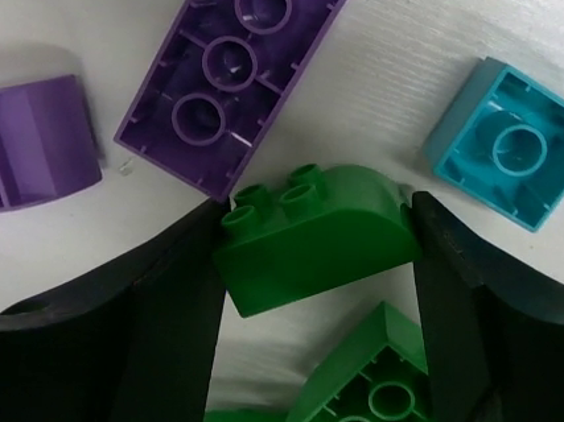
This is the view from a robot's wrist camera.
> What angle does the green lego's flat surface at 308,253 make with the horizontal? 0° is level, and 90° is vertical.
8 deg
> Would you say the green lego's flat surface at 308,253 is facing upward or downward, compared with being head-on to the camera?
down
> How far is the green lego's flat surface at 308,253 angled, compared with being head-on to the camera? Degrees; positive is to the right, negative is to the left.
0
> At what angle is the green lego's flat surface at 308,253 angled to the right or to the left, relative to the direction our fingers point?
3 deg right
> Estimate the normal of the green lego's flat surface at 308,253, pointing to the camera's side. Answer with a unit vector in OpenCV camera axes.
[-0.05, 0.49, -0.87]
